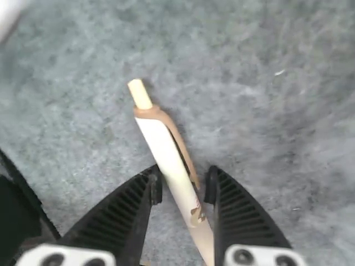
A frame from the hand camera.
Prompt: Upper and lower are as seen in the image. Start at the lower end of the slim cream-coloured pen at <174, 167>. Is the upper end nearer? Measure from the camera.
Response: Yes.

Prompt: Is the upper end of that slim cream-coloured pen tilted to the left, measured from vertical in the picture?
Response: Yes.

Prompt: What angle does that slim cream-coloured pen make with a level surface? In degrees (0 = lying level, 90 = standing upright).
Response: 2°.

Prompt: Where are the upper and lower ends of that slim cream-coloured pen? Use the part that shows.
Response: <136, 78> and <215, 264>

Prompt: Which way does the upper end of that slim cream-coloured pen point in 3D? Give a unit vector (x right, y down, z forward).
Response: [-0.34, -0.86, -0.39]

